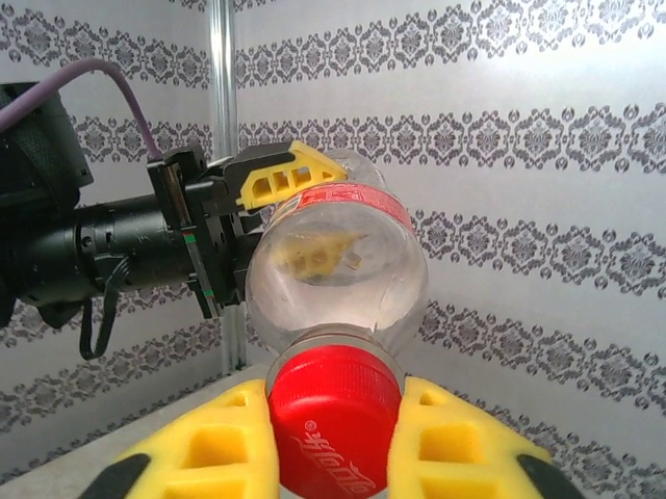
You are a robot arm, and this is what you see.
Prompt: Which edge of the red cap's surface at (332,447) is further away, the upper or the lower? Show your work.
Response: Normal (right, down, forward): (-0.03, 0.34, -0.94)
Result: Lower

